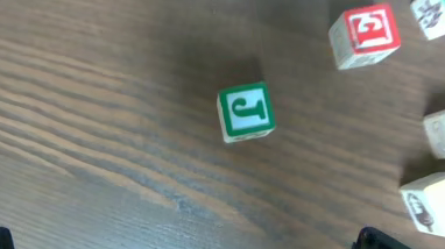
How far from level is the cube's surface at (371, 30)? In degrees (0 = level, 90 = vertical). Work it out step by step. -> Normal (right, down, forward): x=0.02, y=-0.15, z=-0.99
Up: x=0.05, y=-0.16, z=-0.99
Result: 2°
